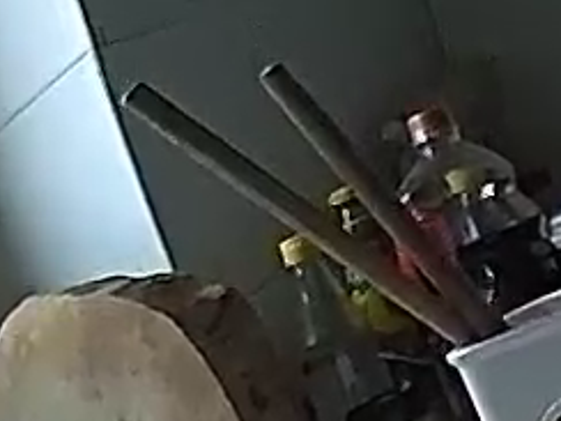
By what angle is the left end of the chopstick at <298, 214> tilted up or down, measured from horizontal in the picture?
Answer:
36° up
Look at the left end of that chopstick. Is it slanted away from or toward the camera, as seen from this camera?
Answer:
Toward
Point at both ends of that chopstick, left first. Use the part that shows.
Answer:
<123, 90> and <474, 343>
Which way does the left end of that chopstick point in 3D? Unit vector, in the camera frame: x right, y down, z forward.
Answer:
x=-0.79, y=-0.59, z=-0.15
